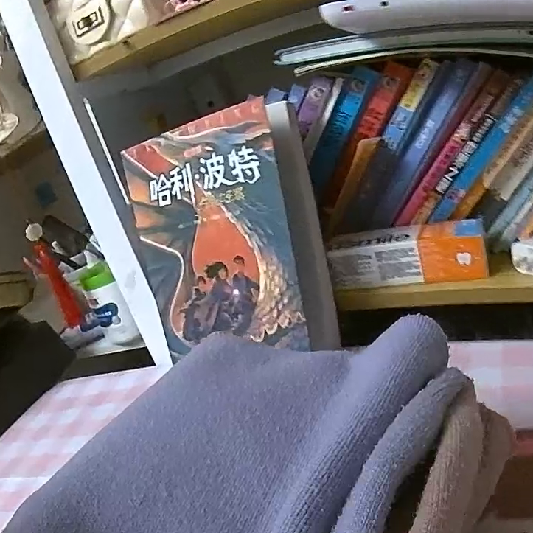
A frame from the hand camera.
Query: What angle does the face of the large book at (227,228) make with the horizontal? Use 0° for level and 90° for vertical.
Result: 78°
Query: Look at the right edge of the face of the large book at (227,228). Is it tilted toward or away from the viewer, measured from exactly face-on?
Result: Toward the viewer
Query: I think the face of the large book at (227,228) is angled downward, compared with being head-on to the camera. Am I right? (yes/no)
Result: Yes
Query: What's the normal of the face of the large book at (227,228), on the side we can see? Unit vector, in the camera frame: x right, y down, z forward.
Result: [-0.58, 0.20, -0.79]
